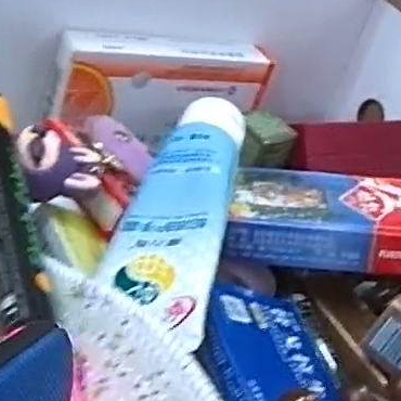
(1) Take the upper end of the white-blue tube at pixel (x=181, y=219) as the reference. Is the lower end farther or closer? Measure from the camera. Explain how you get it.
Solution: Ends: lower (x=147, y=341); upper (x=216, y=97)
Axis, upper to lower (right, down, forward): x=-0.17, y=0.64, z=-0.75
Result: closer
